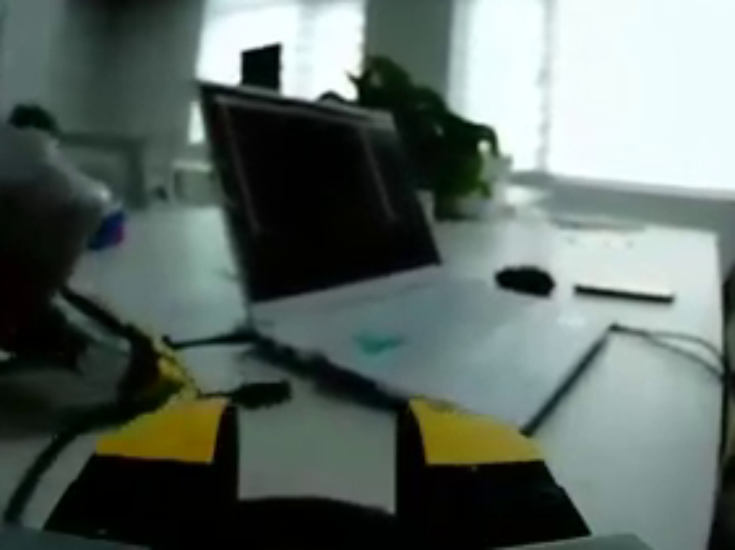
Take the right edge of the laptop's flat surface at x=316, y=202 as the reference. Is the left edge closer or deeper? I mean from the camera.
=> closer
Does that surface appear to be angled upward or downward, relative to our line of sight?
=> upward
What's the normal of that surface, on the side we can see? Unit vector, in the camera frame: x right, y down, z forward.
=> x=0.76, y=-0.28, z=-0.58
